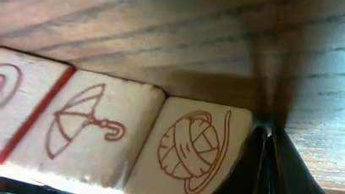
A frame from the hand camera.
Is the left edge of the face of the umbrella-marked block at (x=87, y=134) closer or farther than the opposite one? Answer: farther
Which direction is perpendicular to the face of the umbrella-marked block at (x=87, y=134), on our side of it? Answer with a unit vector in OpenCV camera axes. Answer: x=-0.17, y=-0.28, z=-0.94
